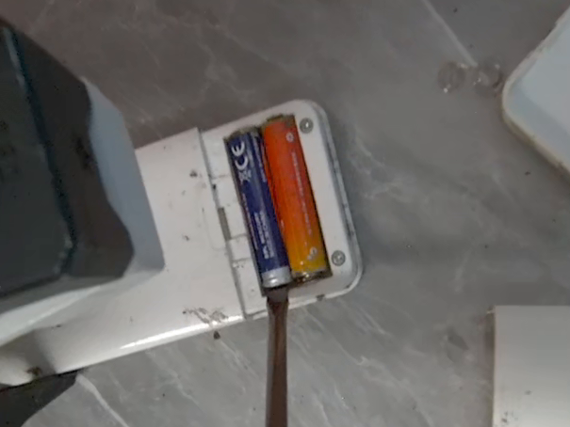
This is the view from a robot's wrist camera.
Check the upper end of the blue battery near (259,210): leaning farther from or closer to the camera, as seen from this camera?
Farther from the camera.

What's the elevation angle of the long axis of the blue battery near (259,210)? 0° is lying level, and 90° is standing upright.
3 deg.

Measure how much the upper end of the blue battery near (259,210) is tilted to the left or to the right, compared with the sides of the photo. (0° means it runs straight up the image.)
14 deg to the left.

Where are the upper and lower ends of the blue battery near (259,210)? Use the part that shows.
(239,130) and (278,287)

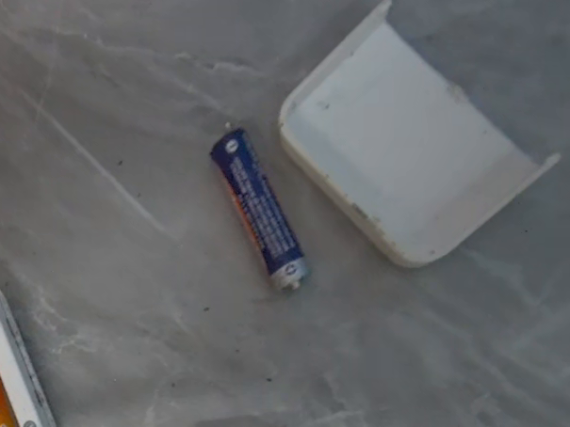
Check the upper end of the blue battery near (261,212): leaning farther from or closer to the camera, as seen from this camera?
Farther from the camera.

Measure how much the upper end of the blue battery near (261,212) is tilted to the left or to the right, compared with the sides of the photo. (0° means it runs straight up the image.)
26 deg to the left.

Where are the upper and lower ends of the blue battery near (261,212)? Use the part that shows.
(223,136) and (298,287)

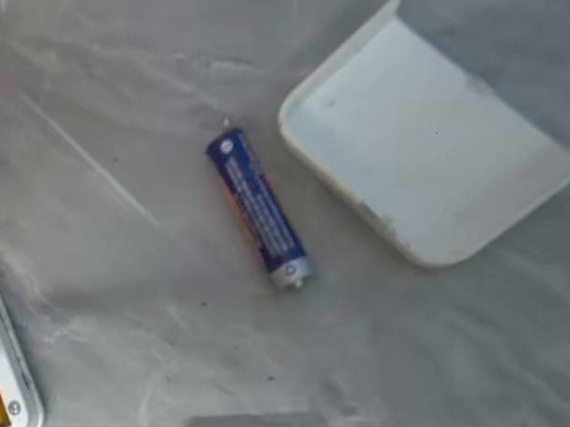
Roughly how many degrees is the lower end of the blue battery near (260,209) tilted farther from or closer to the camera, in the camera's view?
12 deg closer to the camera.

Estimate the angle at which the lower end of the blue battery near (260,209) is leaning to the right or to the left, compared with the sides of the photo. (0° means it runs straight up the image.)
26 deg to the right.

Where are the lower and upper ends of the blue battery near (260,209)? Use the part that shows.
(297,288) and (223,132)

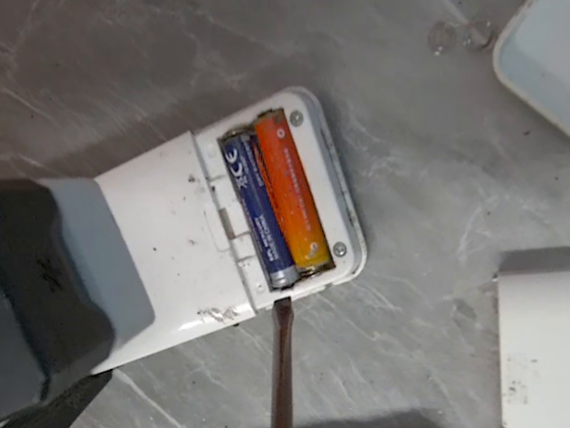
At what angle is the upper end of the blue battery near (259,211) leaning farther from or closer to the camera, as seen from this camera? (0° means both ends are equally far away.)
2 deg farther from the camera.

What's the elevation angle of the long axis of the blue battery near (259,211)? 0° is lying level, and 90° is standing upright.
4 deg.

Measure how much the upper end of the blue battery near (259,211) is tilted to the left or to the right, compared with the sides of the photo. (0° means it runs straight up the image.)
19 deg to the left.

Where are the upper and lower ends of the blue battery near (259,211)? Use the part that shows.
(231,132) and (286,287)

